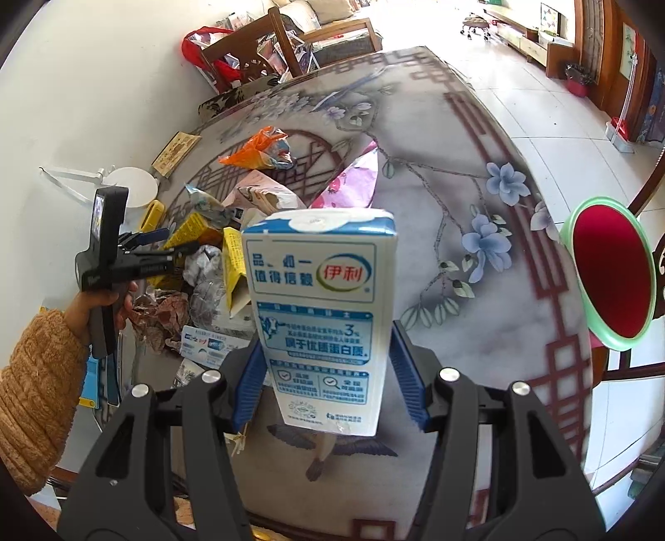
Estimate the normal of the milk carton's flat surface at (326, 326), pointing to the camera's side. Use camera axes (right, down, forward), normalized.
(-0.19, 0.42, -0.89)

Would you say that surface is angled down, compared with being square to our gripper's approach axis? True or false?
True.

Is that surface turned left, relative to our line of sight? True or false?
True.

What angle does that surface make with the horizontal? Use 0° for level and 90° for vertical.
48 degrees.

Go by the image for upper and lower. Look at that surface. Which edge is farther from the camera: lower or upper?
Lower.

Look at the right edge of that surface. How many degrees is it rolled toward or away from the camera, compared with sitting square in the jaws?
Toward by 11 degrees.

